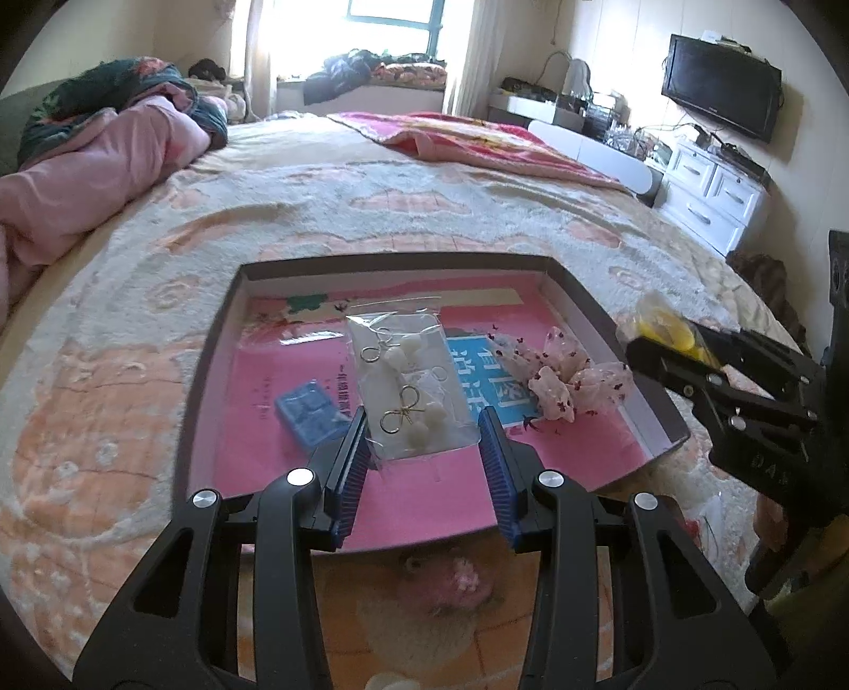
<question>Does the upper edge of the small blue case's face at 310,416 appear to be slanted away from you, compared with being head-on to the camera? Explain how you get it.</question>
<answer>Normal (right, down, forward): [0.09, -0.68, -0.73]
Result: Yes</answer>
